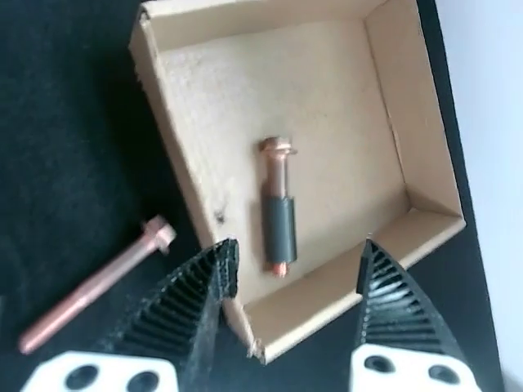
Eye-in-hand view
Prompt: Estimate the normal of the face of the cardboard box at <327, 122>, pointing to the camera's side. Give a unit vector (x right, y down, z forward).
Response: [0.52, 0.00, -0.85]

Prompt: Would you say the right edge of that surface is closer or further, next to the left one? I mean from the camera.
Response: Further.

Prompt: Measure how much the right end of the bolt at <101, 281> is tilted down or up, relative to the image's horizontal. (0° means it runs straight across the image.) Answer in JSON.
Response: {"direction": "up", "degrees": 39}

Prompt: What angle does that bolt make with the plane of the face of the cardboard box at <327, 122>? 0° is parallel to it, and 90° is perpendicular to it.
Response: 5 degrees.

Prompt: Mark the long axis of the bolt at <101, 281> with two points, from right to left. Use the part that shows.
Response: <170, 225> and <18, 349>

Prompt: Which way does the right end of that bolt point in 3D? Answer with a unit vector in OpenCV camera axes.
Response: [0.71, -0.62, 0.32]

